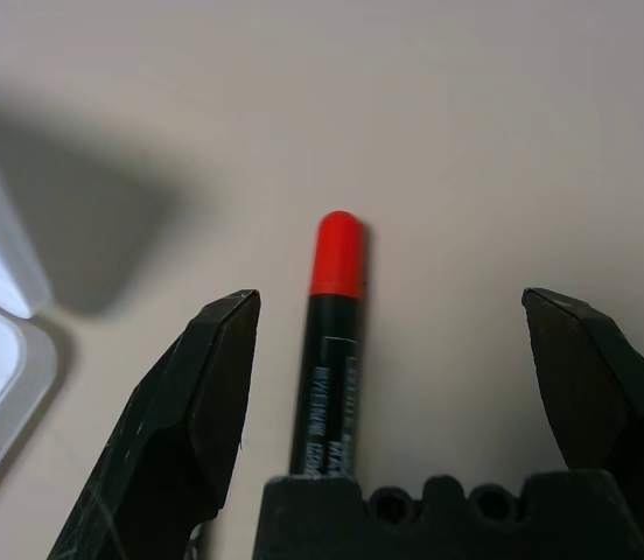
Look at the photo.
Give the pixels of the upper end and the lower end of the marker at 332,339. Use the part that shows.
342,211 and 321,476

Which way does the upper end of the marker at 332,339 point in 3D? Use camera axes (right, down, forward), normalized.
(0.08, -0.94, 0.33)

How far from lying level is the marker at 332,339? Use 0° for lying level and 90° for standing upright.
3°

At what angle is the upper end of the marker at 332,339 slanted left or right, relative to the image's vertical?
right by 4°

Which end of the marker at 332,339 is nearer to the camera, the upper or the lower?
lower

